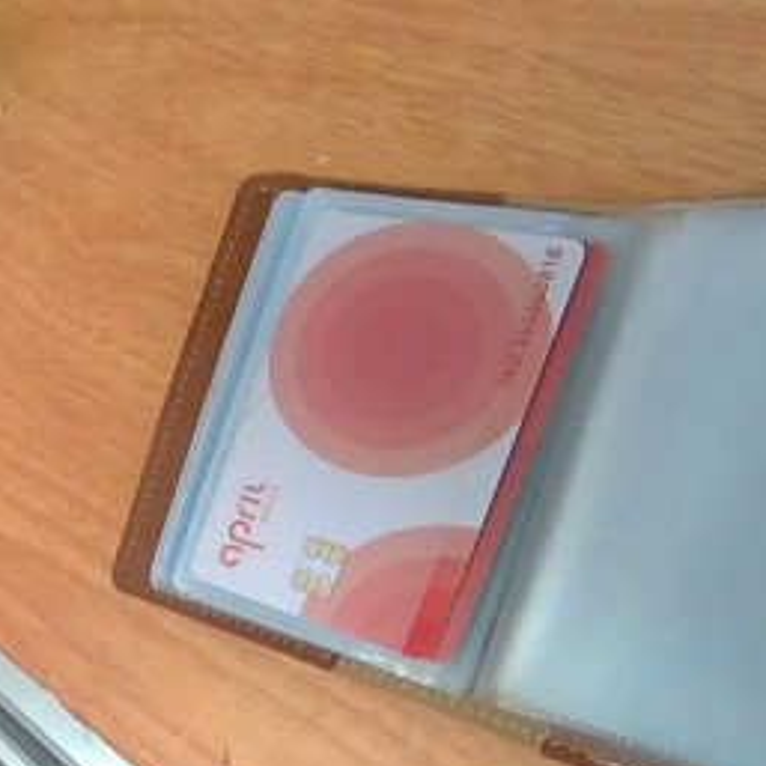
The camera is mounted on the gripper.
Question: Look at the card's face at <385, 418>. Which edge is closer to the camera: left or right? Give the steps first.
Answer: Normal (right, down, forward): [-0.31, -0.24, -0.92]
Result: right

